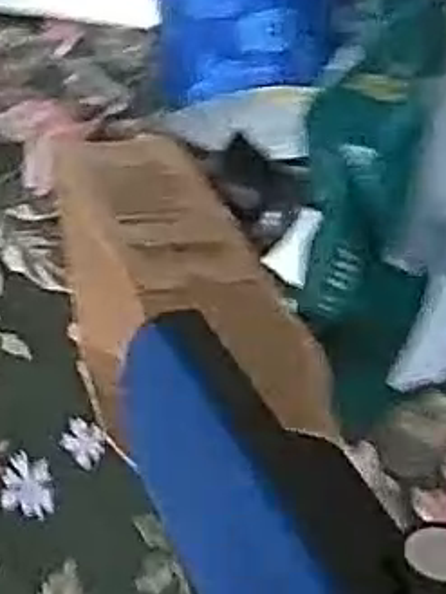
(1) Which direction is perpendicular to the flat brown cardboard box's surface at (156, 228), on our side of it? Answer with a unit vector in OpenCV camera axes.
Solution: (0.16, -0.77, -0.61)
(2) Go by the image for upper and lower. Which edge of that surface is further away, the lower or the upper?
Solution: upper
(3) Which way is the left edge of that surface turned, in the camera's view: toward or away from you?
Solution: toward
